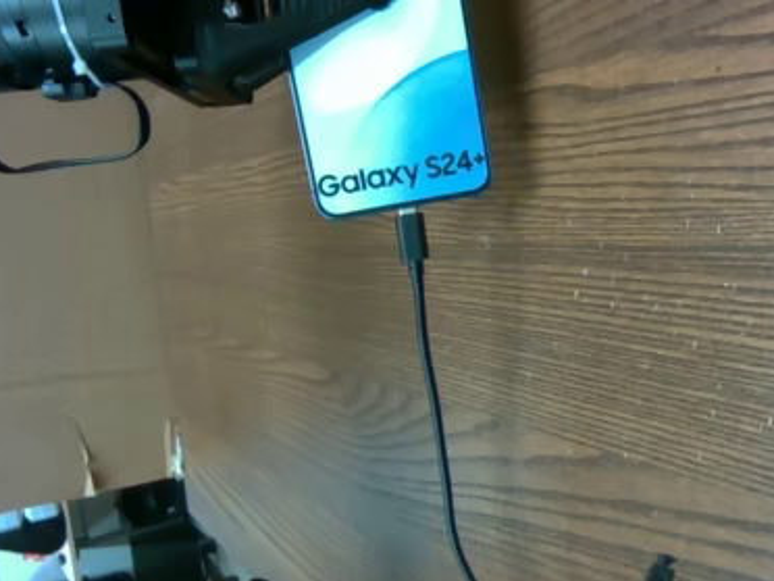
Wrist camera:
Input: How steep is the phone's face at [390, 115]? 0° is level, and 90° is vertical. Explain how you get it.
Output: Normal (right, down, forward): x=-0.08, y=0.09, z=-0.99
Up: x=-0.85, y=0.09, z=-0.53
Result: 53 deg
